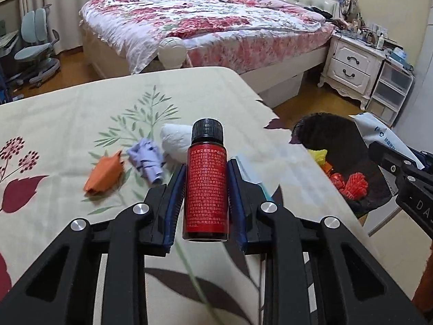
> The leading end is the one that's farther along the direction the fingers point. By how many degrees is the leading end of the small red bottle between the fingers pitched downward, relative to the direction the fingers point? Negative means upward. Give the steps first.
Ends: upper (209, 118); lower (205, 241)
Axis, lower to upper (right, down, forward): [0.01, -0.89, 0.46]
Fingers: [-0.06, -0.47, 0.88]
Result: -35
